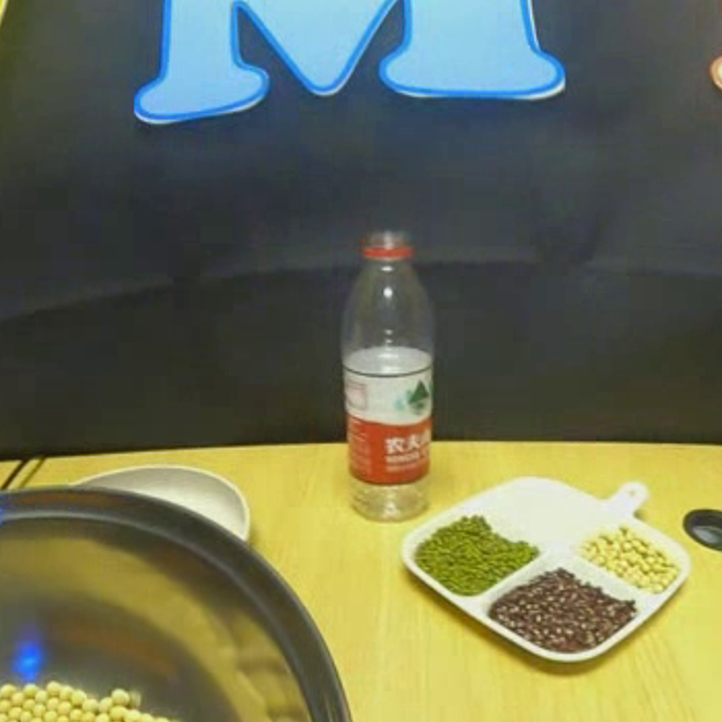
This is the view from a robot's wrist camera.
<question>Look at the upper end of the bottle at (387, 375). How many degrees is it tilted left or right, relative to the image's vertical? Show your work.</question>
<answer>Ends: upper (386, 232); lower (389, 518)
Result: 1° left</answer>
